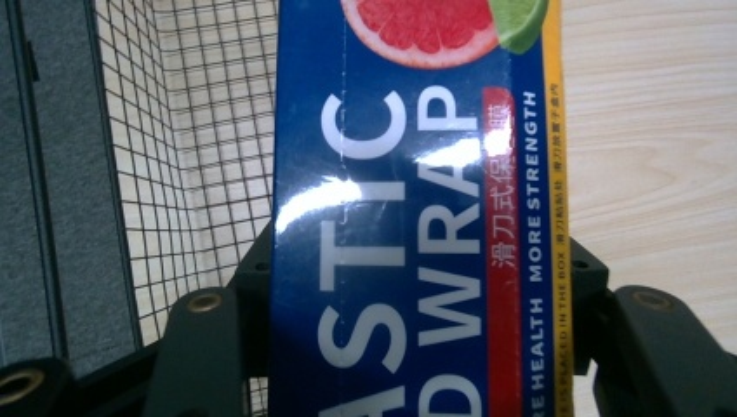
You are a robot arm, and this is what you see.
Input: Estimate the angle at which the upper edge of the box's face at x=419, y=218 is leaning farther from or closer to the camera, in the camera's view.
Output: 3° farther
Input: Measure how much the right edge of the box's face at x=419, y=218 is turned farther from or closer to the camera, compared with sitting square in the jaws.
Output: 0°
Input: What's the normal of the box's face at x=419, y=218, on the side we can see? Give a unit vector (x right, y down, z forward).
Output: x=-0.01, y=-0.07, z=-1.00
